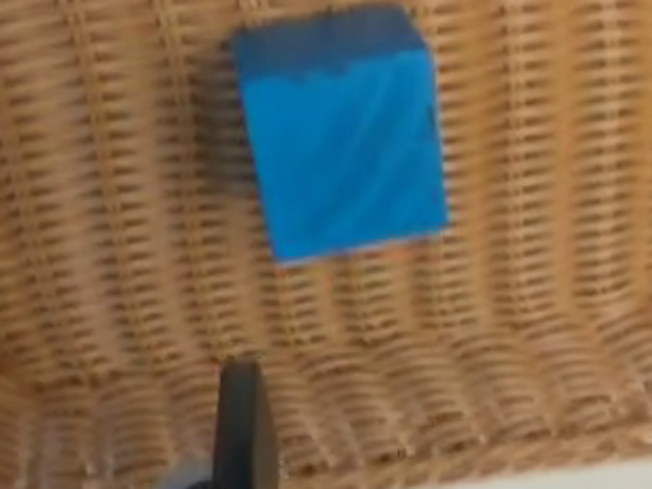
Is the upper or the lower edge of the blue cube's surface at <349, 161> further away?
The lower edge
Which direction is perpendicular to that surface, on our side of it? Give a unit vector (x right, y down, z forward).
(0.11, 0.46, -0.88)
